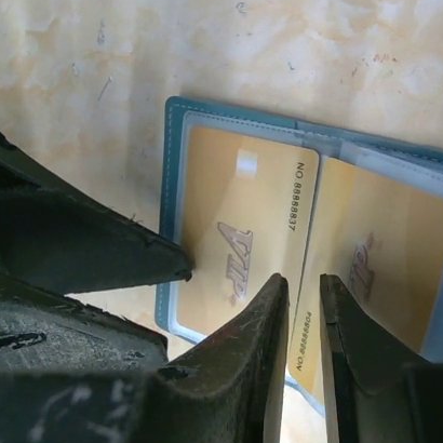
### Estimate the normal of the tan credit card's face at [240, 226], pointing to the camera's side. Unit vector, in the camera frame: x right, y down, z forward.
[-0.65, 0.14, -0.75]

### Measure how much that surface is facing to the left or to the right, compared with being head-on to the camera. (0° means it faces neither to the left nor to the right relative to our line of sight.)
To the left by 38 deg.

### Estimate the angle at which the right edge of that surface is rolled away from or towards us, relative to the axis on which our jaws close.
Towards us by 29 deg.

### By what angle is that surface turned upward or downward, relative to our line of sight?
Downward by 11 deg.

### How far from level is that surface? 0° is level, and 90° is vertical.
2 deg.

